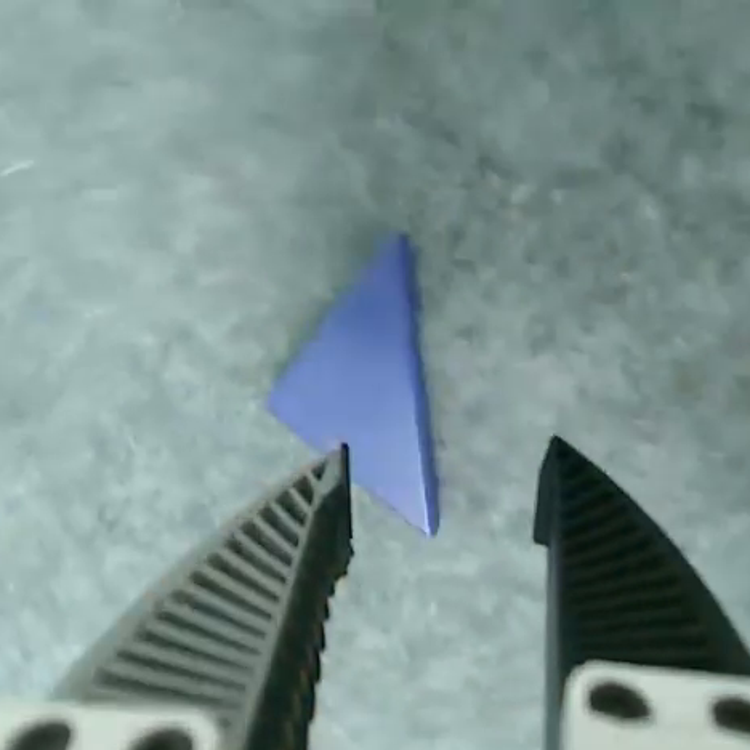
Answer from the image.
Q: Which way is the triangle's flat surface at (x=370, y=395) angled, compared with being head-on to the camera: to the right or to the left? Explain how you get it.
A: Normal (right, down, forward): x=-0.29, y=0.26, z=-0.92
Result: Left.
